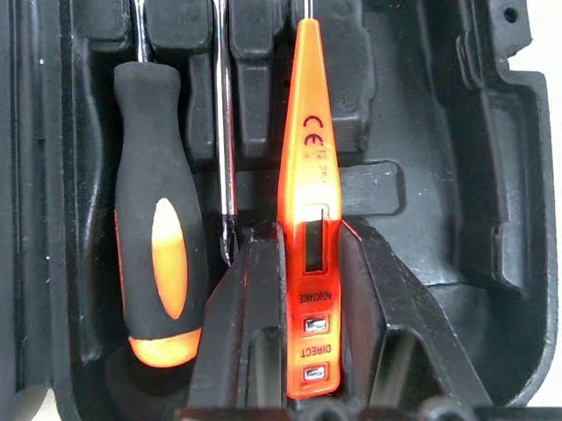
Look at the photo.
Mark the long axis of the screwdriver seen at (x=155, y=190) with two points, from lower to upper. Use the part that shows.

(x=170, y=366) and (x=141, y=0)

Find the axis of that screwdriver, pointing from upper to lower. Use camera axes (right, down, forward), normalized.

(0.12, 0.98, -0.12)

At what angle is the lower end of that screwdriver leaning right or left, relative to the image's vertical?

Right by 5 deg

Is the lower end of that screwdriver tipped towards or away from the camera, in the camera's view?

Towards the camera

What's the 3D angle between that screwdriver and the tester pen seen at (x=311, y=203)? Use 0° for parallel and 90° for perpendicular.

8 deg

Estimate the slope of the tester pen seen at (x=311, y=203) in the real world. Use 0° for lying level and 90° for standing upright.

3 deg

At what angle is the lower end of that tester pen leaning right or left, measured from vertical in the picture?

Right by 2 deg

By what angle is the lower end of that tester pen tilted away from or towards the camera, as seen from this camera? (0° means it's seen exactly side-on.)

Towards the camera by 4 deg

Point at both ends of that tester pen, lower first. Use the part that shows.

(x=317, y=400) and (x=305, y=0)

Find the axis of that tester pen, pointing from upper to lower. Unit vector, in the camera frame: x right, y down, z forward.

(0.03, 1.00, -0.04)

